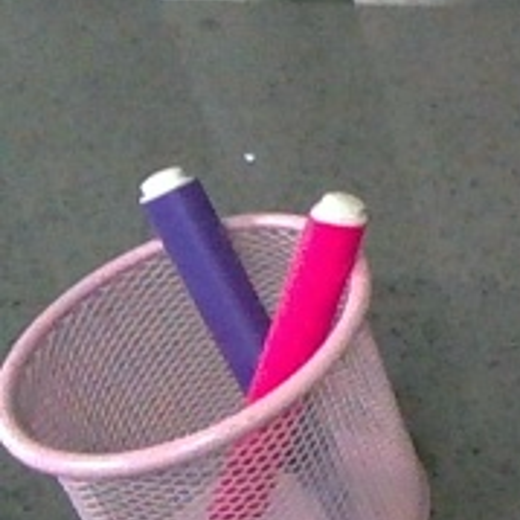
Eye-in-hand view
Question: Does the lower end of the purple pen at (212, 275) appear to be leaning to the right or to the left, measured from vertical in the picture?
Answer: right

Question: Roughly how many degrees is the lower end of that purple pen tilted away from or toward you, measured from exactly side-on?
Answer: 7° away

